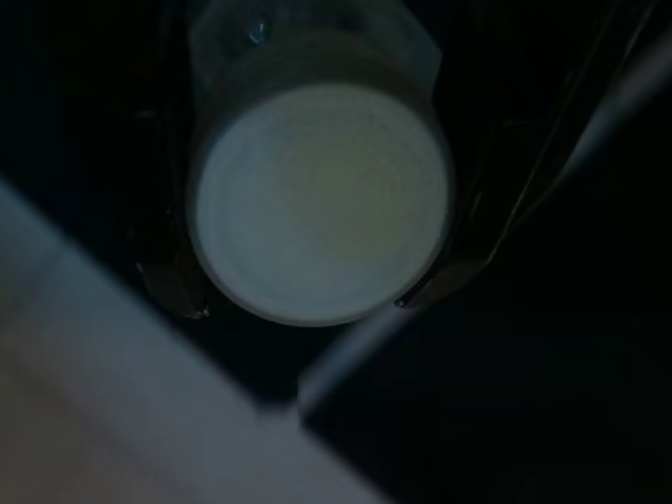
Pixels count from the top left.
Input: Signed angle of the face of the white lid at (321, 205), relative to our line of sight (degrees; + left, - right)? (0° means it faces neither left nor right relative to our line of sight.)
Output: -10
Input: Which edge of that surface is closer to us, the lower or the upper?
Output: the upper edge
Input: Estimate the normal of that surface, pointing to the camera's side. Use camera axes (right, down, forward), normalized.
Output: x=0.18, y=0.45, z=-0.87
